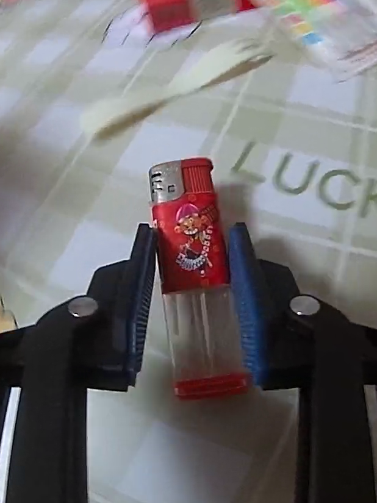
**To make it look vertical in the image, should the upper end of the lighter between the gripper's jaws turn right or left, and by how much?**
turn it right by 8°

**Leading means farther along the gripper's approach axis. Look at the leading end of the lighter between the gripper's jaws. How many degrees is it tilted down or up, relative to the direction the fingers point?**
up by 55°

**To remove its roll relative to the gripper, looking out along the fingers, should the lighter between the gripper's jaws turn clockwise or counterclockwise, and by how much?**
turn it clockwise by 9°

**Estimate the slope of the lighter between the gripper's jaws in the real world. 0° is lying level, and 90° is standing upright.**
21°

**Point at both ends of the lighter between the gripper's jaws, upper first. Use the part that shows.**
(179, 160) and (212, 397)

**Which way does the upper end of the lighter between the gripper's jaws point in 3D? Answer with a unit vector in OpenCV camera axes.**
x=-0.13, y=-0.99, z=0.07

